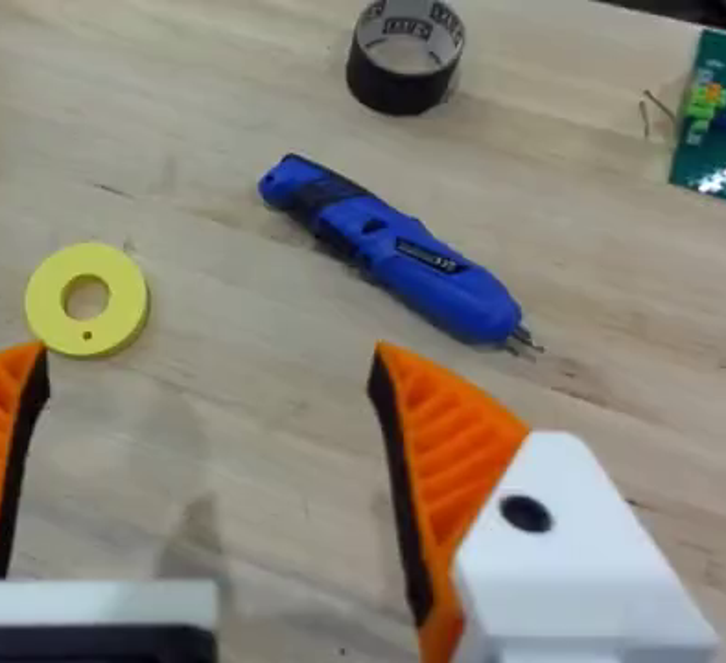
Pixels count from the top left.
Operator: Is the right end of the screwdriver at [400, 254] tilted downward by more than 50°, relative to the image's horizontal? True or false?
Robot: False
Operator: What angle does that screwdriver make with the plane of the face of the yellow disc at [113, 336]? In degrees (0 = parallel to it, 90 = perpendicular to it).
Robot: 1°
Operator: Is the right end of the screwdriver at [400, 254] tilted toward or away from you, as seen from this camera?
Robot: Toward me
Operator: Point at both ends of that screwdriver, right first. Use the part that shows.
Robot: [537, 355] and [274, 162]
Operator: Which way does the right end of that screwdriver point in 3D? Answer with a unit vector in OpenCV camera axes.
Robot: x=0.77, y=0.63, z=-0.12
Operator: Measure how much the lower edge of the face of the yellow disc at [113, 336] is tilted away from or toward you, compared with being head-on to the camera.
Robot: 20° toward me
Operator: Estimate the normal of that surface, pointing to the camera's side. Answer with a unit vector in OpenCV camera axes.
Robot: x=0.17, y=-0.34, z=-0.92
